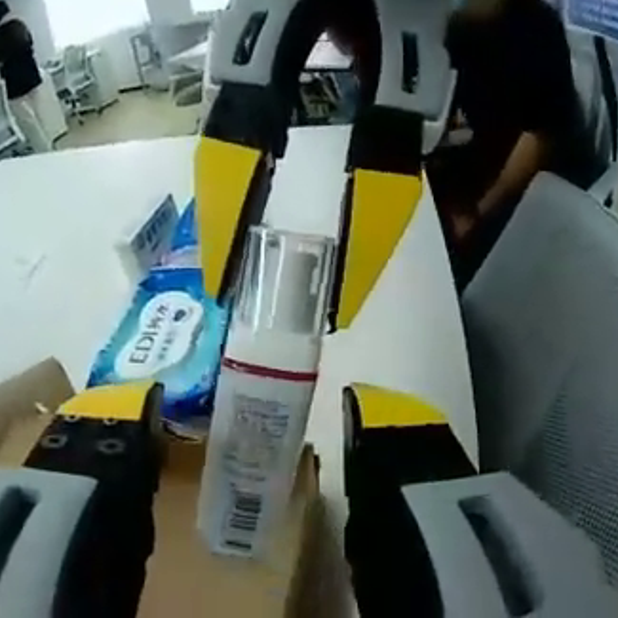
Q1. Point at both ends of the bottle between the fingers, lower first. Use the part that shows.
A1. 231,555 and 291,229

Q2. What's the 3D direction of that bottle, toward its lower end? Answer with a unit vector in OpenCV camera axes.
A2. (-0.16, 0.98, 0.10)

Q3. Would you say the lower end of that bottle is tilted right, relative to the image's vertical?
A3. No.

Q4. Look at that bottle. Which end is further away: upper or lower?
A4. The lower end.

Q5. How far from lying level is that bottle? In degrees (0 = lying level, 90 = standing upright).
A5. 47°.

